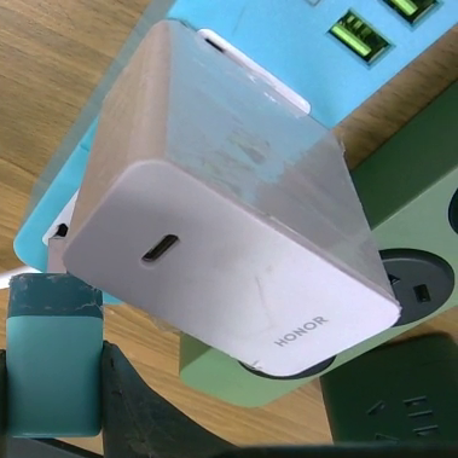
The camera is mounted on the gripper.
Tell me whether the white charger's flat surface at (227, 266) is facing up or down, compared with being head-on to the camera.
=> down
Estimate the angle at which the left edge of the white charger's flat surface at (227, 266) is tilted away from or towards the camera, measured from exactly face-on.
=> away from the camera by 1°
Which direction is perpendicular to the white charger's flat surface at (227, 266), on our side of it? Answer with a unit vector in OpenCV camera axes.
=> [0.00, 0.61, -0.79]
